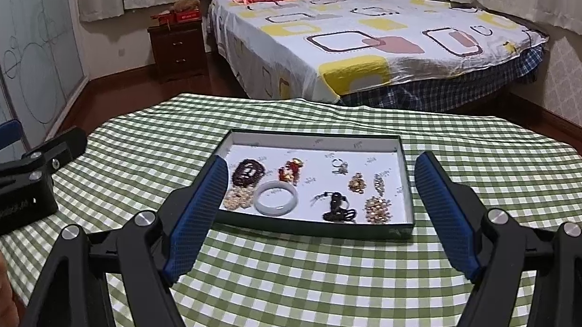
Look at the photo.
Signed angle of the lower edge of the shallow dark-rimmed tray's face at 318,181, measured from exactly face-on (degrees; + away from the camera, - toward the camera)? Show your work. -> Normal (right, down, forward): [-0.07, -0.78, -0.63]
Result: -47
